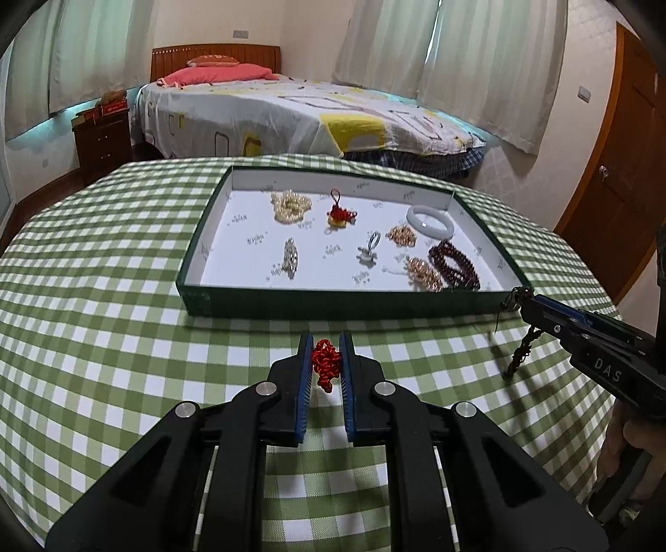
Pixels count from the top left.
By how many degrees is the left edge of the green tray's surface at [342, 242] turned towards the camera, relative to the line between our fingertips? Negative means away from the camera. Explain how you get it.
Normal (right, down, forward): [0.16, -0.70, -0.69]
Line between the fingertips: [1.00, 0.01, 0.04]
Result: 8

